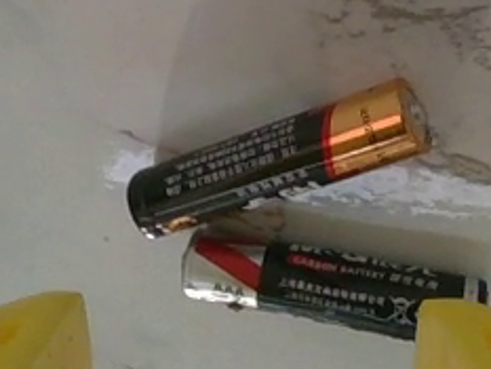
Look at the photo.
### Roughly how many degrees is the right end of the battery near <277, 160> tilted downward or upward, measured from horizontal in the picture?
Upward by 18°.

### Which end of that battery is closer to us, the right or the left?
The right end.

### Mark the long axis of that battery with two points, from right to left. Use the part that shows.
<423, 112> and <130, 208>

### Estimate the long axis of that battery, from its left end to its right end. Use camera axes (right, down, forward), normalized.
x=0.86, y=-0.27, z=-0.43

